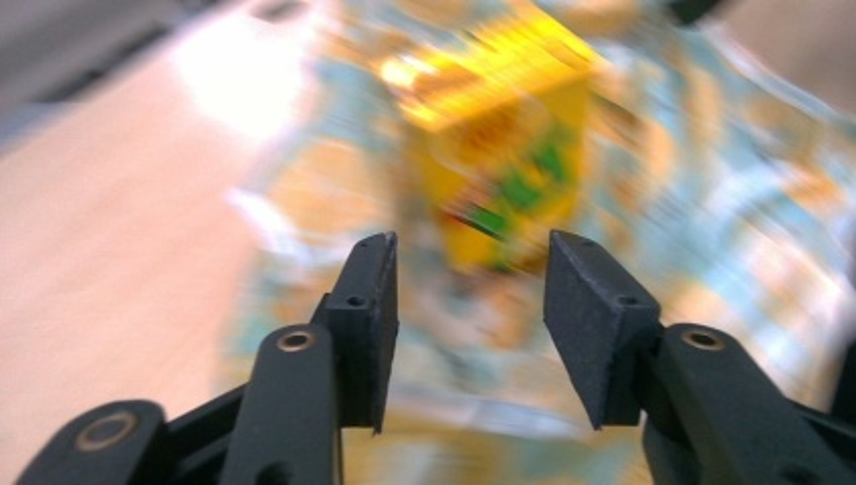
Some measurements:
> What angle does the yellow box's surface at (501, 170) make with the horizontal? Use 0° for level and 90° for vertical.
86 degrees
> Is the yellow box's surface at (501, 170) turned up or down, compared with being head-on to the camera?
down
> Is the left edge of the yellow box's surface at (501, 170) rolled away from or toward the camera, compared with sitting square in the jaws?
toward
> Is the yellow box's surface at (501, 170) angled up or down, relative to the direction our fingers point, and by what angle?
down by 27 degrees
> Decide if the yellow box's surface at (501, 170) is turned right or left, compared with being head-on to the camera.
right
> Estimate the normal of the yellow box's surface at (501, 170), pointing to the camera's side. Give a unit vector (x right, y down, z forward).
[0.37, 0.65, -0.67]
